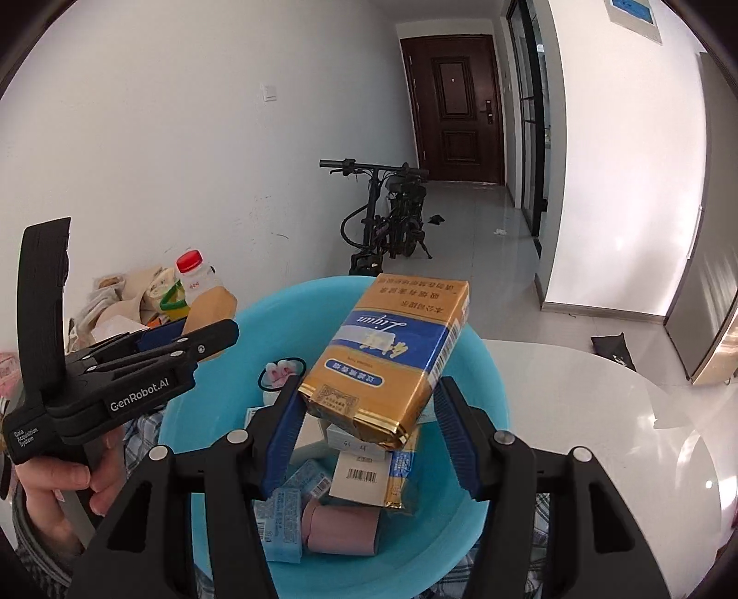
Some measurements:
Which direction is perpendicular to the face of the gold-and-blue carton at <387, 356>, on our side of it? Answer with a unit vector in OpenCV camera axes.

[-0.25, -0.74, -0.63]

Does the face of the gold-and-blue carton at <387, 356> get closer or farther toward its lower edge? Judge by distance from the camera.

Closer.

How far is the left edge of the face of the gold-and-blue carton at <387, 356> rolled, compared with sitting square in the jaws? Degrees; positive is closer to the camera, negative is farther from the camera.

-15

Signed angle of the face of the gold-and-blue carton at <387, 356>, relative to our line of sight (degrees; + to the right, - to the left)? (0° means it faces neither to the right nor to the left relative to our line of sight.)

-14

